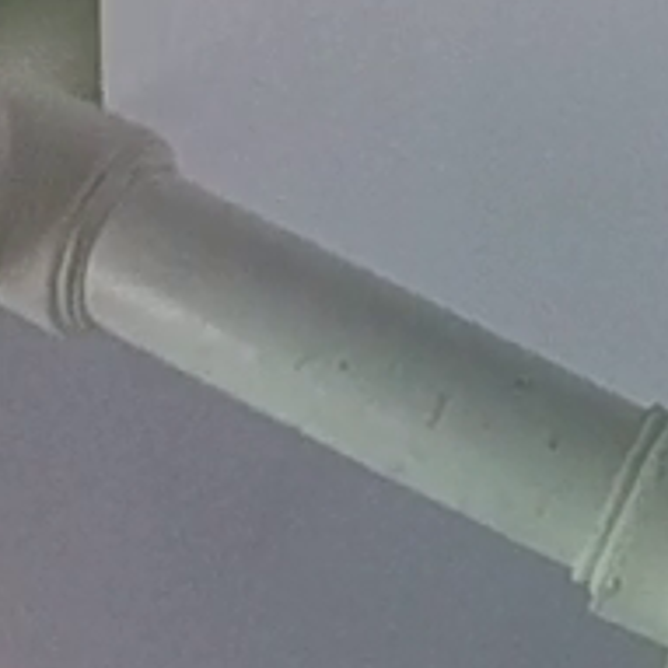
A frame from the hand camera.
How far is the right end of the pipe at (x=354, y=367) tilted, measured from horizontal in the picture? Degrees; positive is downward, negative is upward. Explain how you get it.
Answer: Ends: right (x=614, y=500); left (x=96, y=231)
Result: 27
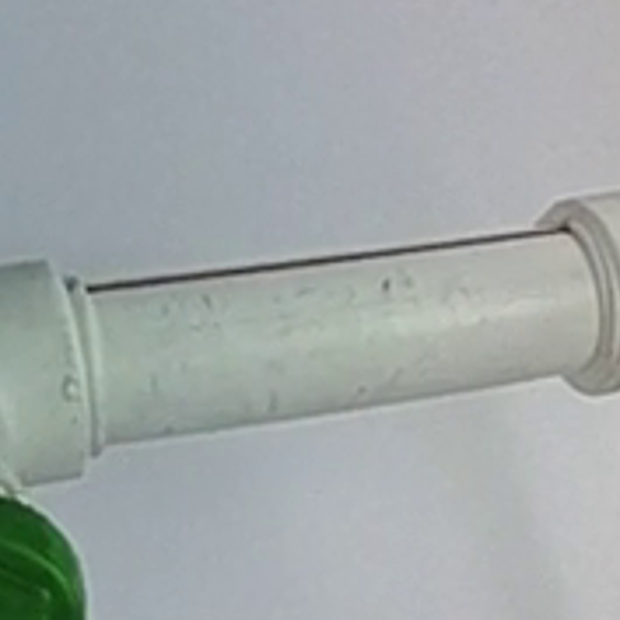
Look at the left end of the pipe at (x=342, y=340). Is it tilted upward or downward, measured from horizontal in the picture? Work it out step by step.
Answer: Ends: left (x=86, y=376); right (x=598, y=298)
Result: Down
